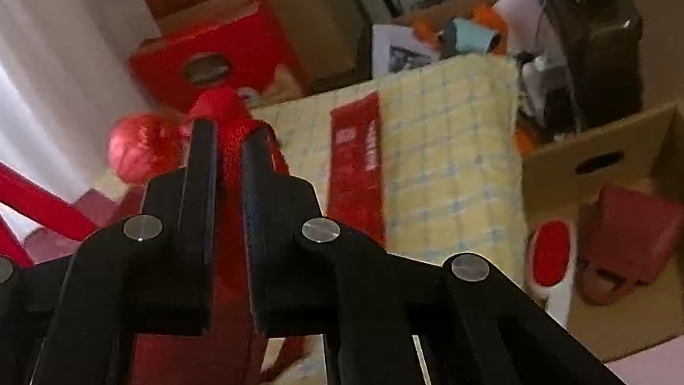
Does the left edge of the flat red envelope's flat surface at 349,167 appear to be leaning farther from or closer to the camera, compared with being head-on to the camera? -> Farther.
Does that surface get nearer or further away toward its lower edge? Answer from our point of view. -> Nearer.
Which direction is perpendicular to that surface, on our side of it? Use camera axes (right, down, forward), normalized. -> (-0.45, -0.66, -0.61)
